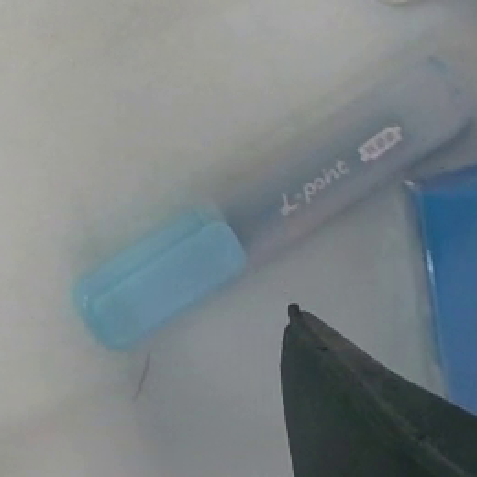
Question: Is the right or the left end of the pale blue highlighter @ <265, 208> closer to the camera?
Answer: Left

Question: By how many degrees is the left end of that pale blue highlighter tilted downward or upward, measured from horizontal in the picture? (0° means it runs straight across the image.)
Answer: 33° down

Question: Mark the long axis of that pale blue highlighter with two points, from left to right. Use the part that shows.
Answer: <86, 324> and <458, 82>

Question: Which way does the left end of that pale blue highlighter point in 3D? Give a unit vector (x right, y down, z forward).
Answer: [-0.81, 0.54, -0.22]

